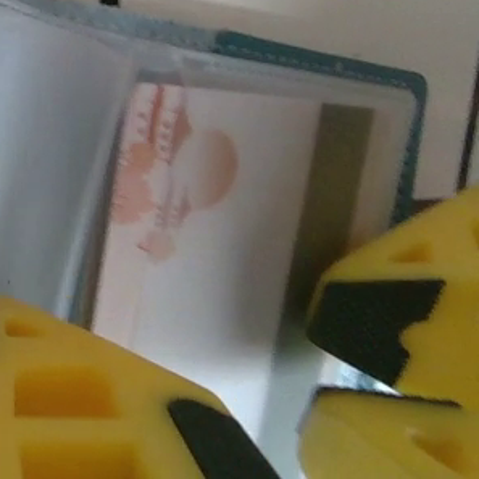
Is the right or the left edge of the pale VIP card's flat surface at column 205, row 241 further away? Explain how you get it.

Normal (right, down, forward): (0.68, 0.30, -0.67)
Result: the right edge

